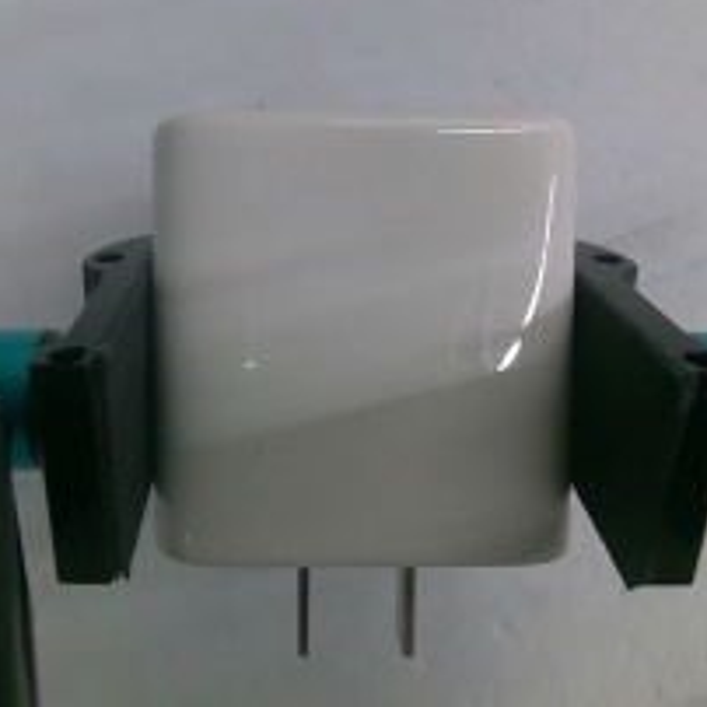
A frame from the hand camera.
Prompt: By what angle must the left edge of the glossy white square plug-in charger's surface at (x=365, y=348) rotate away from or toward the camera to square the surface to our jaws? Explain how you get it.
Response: Normal (right, down, forward): x=0.07, y=0.11, z=-0.99
Line between the fingertips: x=1.00, y=0.00, z=0.09
Result: turn it toward the camera by 1°

